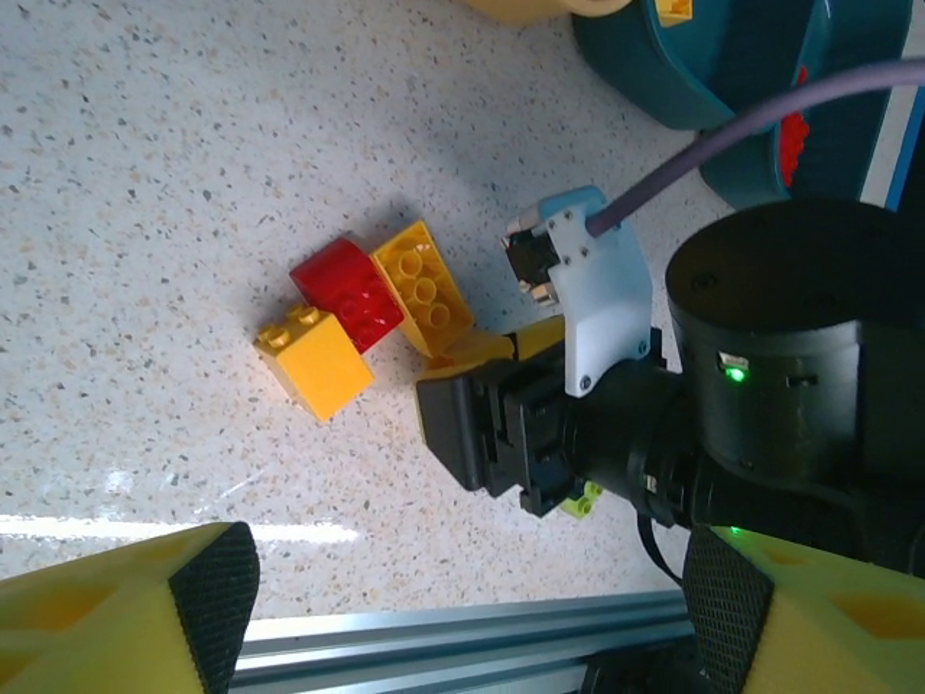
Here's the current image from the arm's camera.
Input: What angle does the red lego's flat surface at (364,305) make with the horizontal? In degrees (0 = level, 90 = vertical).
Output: 2°.
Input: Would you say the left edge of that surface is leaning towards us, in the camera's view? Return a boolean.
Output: True
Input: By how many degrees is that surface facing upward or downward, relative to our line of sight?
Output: Downward by 4°.
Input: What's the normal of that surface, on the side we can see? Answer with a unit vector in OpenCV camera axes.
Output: x=0.60, y=0.12, z=-0.79
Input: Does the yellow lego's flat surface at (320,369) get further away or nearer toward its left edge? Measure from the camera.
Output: Nearer.
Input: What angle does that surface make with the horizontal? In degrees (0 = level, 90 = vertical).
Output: 0°.
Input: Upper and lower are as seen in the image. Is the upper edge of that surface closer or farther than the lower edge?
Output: Closer.
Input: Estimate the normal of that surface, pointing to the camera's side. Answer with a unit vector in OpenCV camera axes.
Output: x=0.59, y=0.16, z=-0.79
